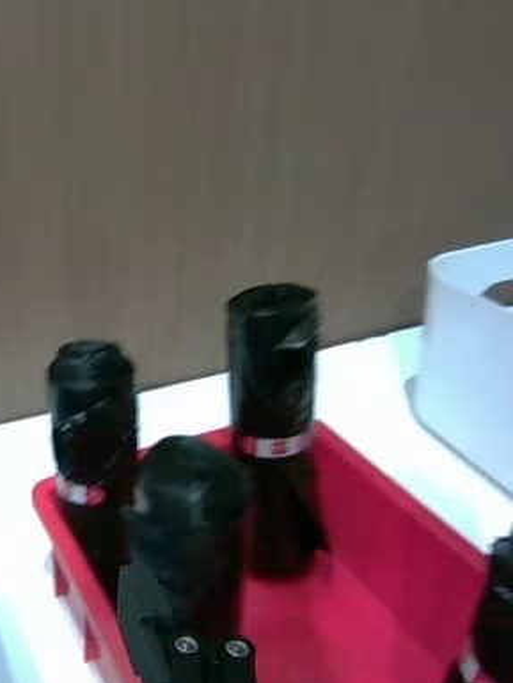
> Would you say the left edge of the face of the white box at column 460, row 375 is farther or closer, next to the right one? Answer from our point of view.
Farther.
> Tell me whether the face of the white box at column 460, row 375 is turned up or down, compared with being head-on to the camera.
Down.
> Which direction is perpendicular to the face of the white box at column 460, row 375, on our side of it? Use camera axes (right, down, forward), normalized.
(-0.88, 0.27, -0.40)
